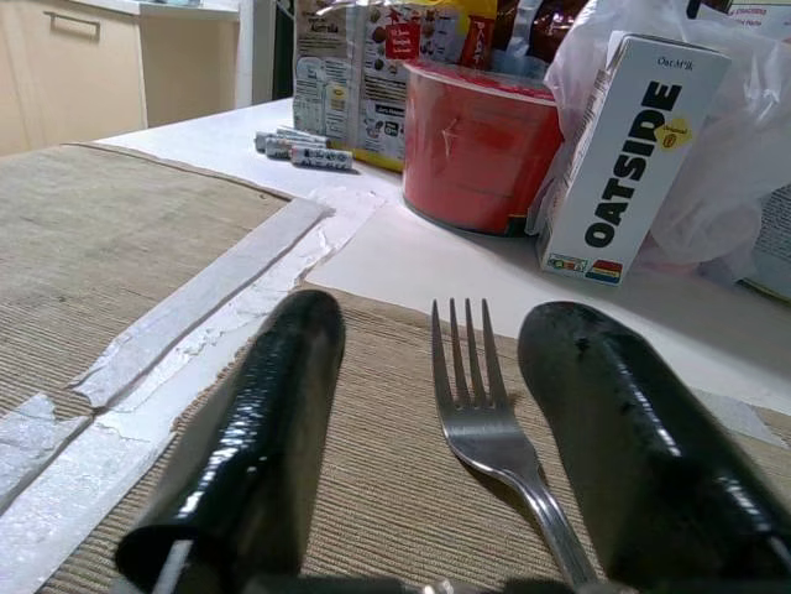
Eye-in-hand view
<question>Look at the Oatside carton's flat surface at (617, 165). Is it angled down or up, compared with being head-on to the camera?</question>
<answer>down</answer>
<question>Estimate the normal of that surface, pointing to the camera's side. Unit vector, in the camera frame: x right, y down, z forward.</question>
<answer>(-0.20, 0.52, -0.83)</answer>
